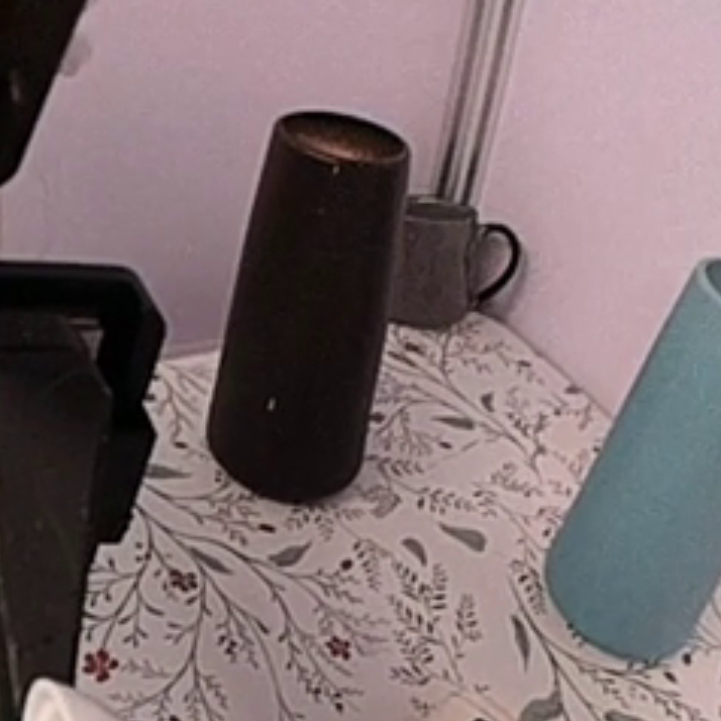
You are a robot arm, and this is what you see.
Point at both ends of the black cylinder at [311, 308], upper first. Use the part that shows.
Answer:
[342, 115] and [274, 499]
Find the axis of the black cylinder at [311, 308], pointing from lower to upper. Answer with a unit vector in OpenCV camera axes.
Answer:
x=0.21, y=-0.86, z=-0.47
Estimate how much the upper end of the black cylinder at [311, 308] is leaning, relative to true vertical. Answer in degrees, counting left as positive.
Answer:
1
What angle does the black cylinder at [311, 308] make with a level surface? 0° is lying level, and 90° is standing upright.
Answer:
87°
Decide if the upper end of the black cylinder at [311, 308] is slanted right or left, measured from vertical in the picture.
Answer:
right
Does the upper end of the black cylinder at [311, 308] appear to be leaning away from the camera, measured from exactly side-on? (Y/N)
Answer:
N
